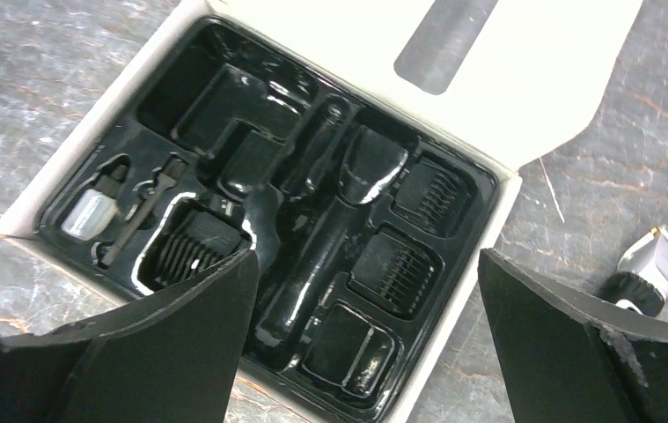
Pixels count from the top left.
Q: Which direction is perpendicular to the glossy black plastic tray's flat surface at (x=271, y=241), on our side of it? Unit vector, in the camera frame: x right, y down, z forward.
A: (0.02, -0.21, -0.98)
